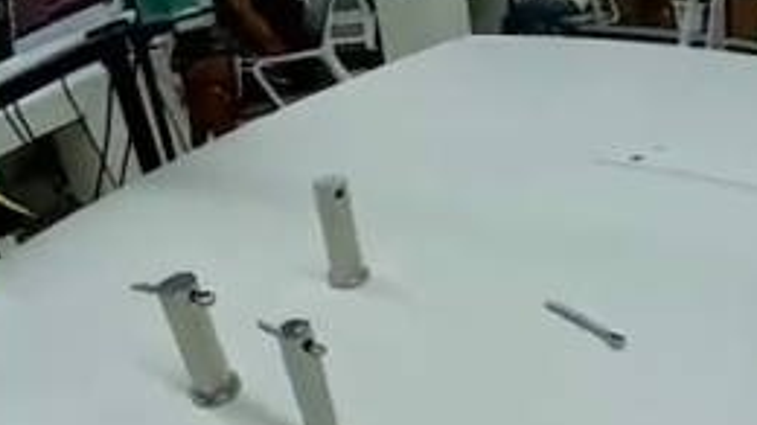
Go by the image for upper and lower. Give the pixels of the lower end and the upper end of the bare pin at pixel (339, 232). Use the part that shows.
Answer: (350, 288) and (328, 175)
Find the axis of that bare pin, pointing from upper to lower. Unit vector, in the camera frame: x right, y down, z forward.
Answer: [0.15, 0.91, 0.40]
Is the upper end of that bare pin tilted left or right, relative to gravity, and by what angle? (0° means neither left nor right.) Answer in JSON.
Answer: {"direction": "none", "degrees": 0}
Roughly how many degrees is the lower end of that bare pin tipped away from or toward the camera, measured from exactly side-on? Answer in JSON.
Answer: {"direction": "away", "degrees": 25}
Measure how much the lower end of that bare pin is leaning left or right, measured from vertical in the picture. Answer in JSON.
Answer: {"direction": "right", "degrees": 11}
